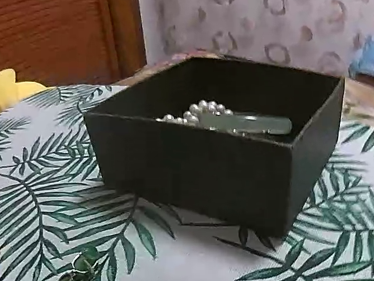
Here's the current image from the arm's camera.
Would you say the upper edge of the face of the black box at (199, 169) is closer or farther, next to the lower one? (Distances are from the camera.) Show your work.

Normal (right, down, forward): (-0.52, 0.45, -0.72)
Result: Closer

